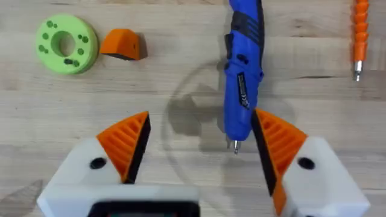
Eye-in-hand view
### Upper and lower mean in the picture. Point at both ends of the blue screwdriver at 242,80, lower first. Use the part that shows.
235,154 and 248,0

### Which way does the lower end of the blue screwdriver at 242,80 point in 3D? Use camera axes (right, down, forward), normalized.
(-0.07, 1.00, 0.07)

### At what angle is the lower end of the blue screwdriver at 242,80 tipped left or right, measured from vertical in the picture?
left by 5 deg

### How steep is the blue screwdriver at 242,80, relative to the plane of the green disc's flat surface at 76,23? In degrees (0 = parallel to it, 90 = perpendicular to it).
2 deg

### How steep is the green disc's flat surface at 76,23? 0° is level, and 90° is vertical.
1 deg

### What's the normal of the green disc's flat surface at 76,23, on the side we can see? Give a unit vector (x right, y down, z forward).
(-0.07, 0.11, -0.99)

